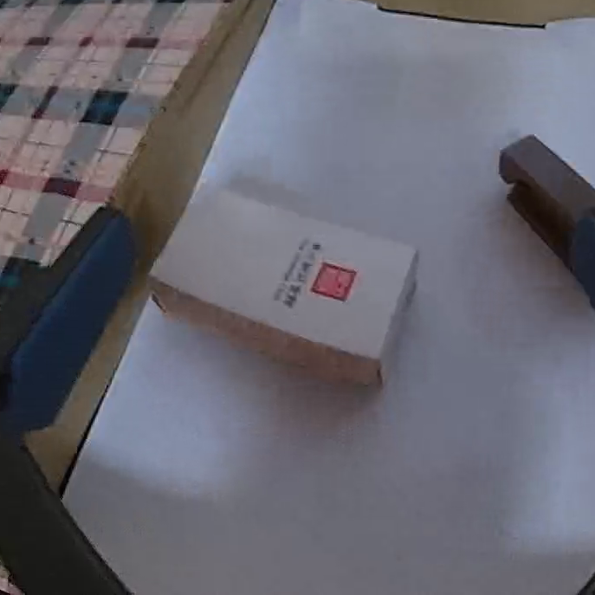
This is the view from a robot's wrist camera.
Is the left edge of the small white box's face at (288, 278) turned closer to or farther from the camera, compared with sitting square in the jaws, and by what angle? farther by 2°
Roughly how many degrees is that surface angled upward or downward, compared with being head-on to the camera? up by 27°
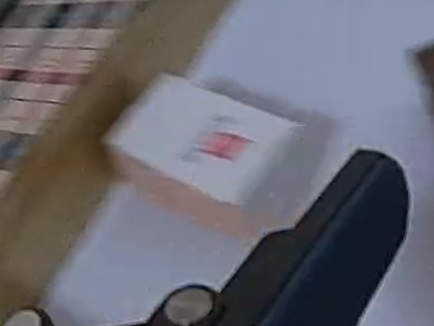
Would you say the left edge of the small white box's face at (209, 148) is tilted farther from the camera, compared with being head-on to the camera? yep
